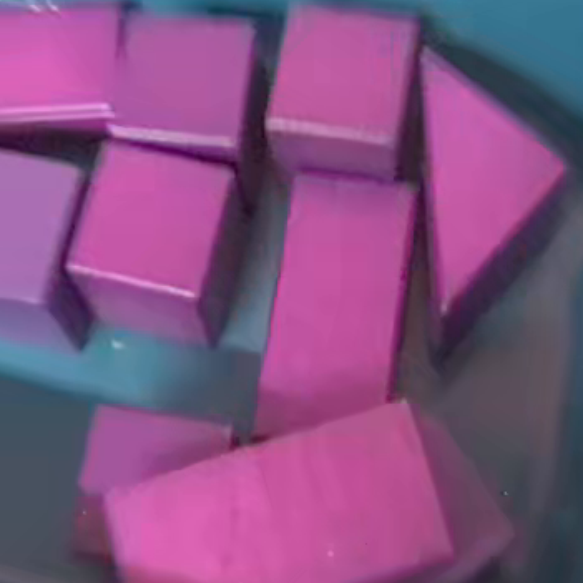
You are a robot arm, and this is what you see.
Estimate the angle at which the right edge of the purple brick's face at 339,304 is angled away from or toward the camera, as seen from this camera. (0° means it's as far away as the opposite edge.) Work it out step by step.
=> Normal (right, down, forward): [-0.11, -0.36, -0.92]
Result: 4 degrees toward the camera
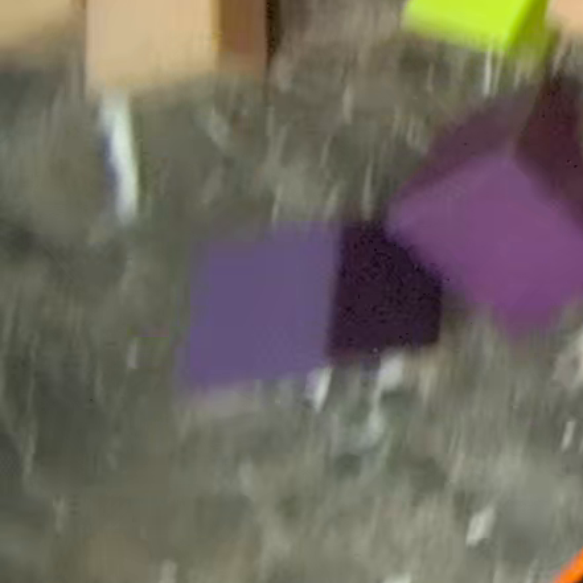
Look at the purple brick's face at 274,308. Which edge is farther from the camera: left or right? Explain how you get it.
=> Normal (right, down, forward): [-0.67, -0.08, -0.74]
Result: the left edge
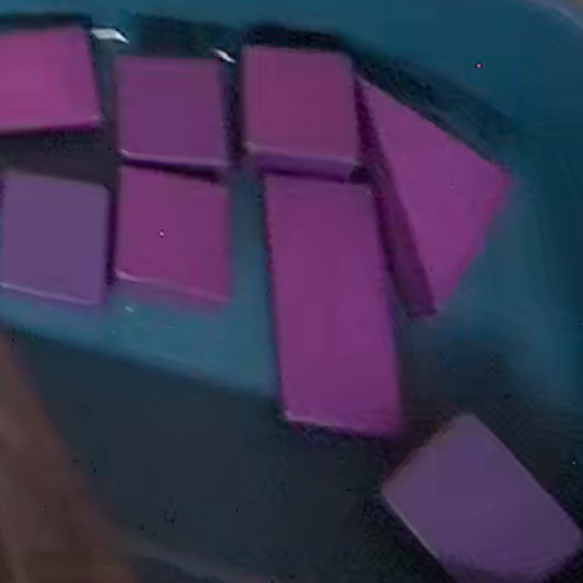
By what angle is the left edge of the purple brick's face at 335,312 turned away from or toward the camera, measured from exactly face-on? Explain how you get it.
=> Normal (right, down, forward): [0.11, -0.15, -0.98]
Result: 8 degrees toward the camera
